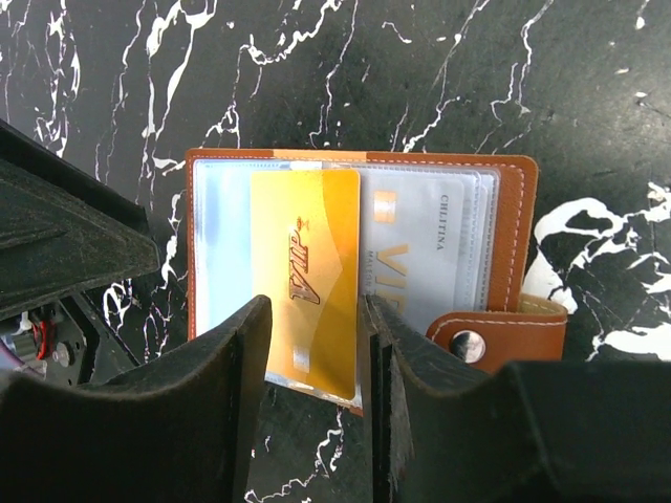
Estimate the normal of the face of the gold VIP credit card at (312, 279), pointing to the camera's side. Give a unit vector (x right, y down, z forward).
[-0.56, 0.12, -0.82]
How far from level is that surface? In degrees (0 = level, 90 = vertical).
0 degrees
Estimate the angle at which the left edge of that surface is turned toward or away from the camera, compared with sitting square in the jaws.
away by 36 degrees
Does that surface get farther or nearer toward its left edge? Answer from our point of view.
farther
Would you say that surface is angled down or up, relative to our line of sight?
down
